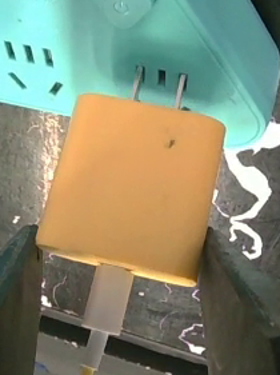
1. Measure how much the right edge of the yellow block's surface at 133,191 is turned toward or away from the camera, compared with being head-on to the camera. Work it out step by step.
Normal (right, down, forward): x=-0.03, y=-0.22, z=-0.97
Result: 3 degrees toward.
